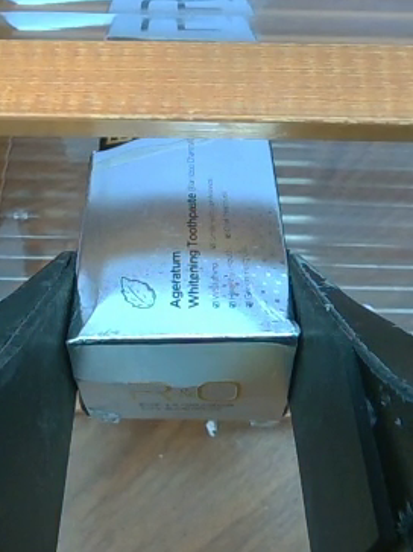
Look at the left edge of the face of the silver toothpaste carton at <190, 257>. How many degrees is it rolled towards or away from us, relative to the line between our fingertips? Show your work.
Normal (right, down, forward): (0.02, -0.45, -0.89)
Line between the fingertips: (1.00, 0.00, 0.03)
Result: 0°
